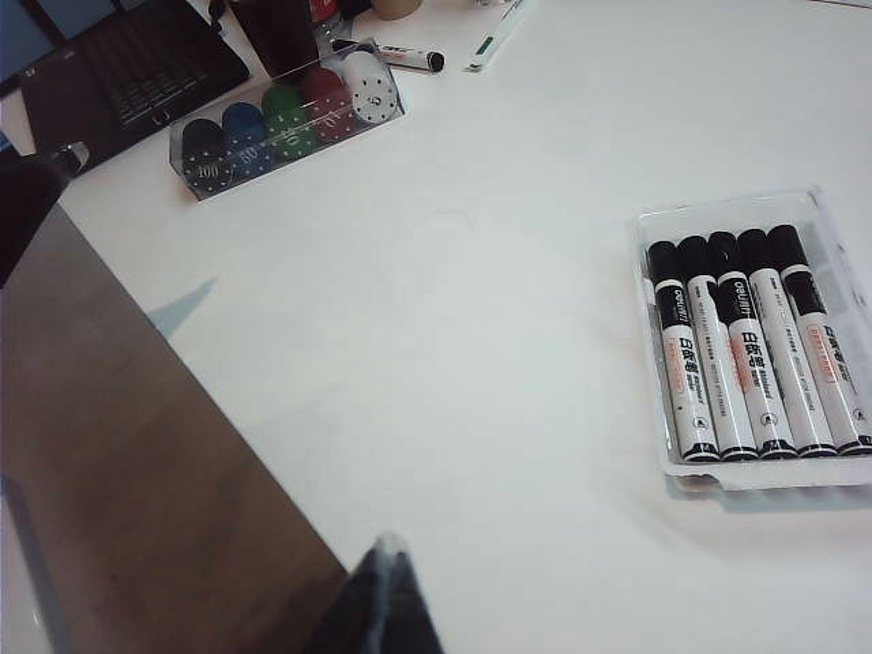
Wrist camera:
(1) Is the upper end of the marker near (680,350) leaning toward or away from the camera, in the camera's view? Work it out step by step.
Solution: Ends: upper (661,241); lower (700,462)
Axis, lower to upper (right, down, forward): x=0.10, y=-0.78, z=0.62
Result: away from the camera
